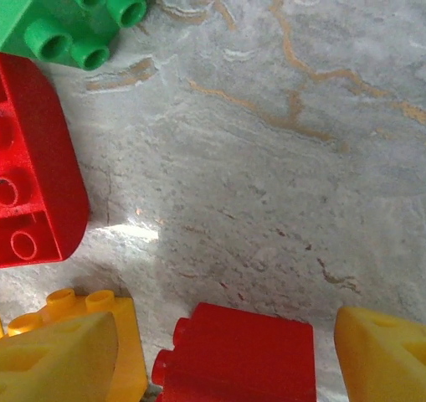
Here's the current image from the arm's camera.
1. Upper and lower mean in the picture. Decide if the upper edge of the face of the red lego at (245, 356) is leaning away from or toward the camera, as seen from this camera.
Away.
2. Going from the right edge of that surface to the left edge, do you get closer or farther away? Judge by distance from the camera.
Closer.
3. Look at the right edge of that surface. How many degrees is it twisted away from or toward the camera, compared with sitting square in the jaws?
6° away.
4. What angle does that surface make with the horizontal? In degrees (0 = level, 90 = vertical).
88°.
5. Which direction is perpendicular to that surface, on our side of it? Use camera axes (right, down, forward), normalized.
x=0.08, y=-0.95, z=-0.30
